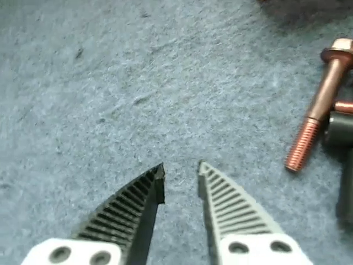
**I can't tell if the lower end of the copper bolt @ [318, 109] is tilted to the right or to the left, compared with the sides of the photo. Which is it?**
to the left

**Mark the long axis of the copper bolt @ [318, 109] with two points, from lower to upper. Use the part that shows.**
[292, 171] and [347, 38]

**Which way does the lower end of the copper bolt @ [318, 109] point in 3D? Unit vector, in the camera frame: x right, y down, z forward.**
(-0.40, 0.91, -0.03)

